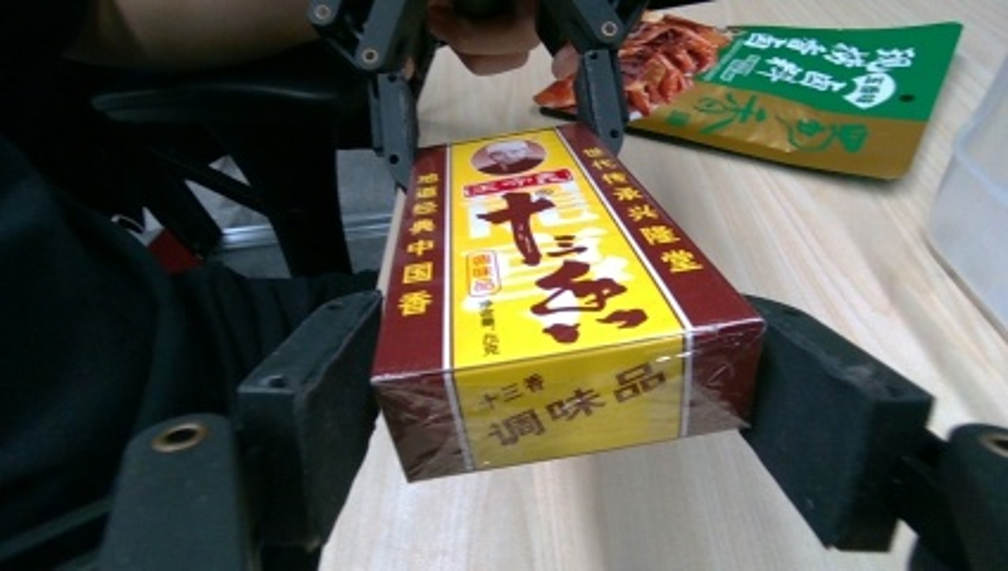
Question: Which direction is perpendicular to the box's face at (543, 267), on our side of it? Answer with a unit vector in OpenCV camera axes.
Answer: x=-0.09, y=-0.81, z=-0.59

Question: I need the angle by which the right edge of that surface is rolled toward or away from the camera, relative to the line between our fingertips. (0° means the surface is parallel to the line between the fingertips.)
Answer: Toward by 6°.

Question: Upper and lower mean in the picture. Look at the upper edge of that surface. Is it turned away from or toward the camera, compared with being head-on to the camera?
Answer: Away.

